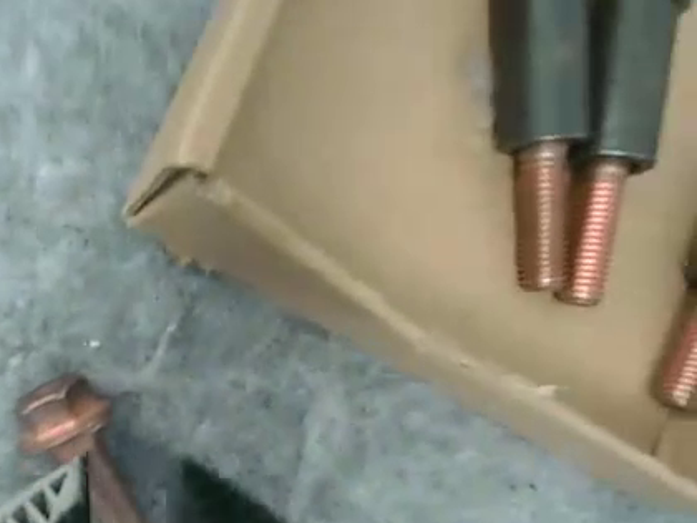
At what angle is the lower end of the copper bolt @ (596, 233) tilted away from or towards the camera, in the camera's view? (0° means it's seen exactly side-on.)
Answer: Towards by 10°
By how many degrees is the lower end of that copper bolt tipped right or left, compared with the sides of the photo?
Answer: Left by 10°
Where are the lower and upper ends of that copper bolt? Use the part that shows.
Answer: (583, 305) and (609, 158)
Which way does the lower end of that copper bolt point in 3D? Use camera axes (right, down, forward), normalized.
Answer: (-0.12, 0.99, -0.11)
